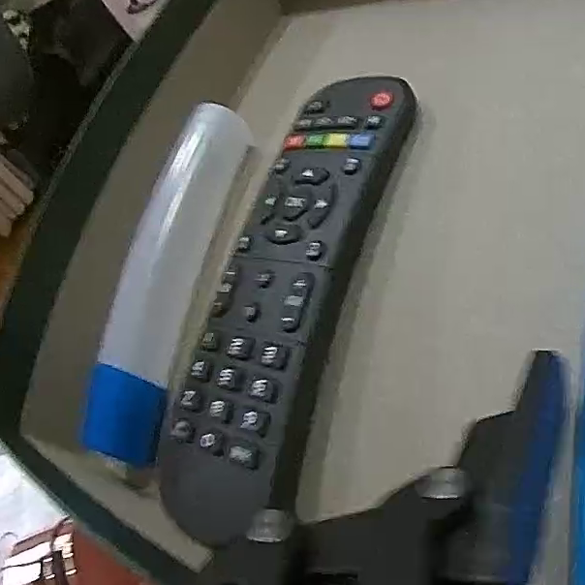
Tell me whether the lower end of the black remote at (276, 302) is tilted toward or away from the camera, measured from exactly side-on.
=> toward
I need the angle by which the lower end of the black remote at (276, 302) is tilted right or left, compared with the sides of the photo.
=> left by 20°
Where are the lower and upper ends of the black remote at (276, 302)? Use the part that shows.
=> (208, 547) and (382, 68)
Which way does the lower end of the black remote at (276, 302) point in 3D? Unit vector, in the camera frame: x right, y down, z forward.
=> x=-0.36, y=0.89, z=-0.27
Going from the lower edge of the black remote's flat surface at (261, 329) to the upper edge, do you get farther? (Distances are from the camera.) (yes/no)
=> yes
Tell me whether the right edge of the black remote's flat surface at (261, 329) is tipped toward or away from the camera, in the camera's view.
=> toward
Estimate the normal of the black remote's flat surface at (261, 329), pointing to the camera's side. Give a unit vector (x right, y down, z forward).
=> x=-0.53, y=-0.44, z=-0.73
